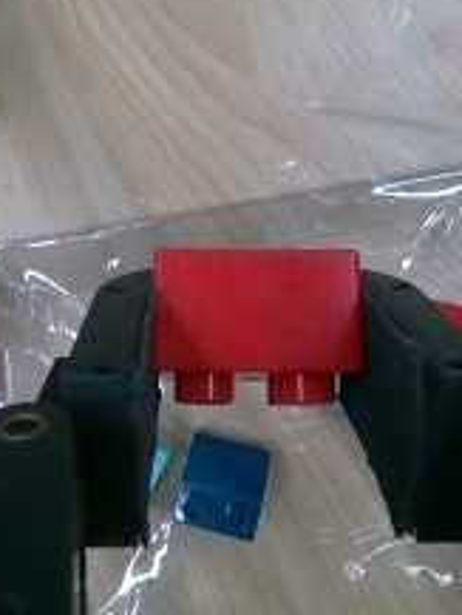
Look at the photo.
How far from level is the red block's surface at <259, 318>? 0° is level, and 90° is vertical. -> 2 deg
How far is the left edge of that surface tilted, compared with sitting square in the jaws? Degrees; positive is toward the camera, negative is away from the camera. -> -3
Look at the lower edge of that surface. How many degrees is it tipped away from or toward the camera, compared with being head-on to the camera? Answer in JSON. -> {"direction": "toward", "degrees": 6}
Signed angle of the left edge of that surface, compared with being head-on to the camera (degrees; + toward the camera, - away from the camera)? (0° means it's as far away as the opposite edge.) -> 3
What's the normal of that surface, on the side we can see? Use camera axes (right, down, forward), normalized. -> [0.00, -0.13, -0.99]
